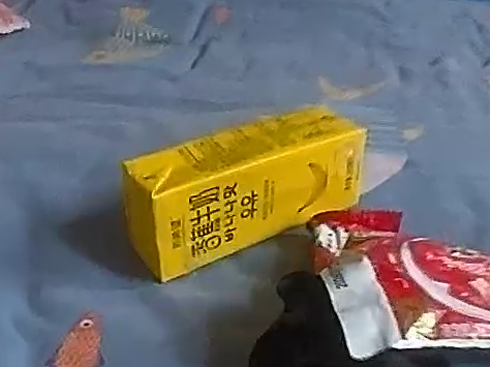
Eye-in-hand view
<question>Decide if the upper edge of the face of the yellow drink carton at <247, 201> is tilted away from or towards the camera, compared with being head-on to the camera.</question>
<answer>Towards</answer>
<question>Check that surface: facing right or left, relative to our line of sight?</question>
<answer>Right</answer>
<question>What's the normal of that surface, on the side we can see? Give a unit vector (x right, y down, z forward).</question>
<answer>x=0.52, y=0.44, z=-0.73</answer>
